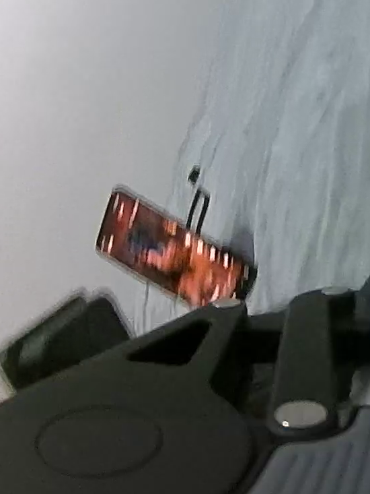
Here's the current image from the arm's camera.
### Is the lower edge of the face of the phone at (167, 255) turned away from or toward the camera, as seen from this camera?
away from the camera

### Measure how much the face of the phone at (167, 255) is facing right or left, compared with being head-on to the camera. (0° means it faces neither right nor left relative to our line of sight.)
17° left

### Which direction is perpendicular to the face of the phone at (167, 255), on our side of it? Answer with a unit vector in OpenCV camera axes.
x=-0.26, y=0.20, z=-0.94

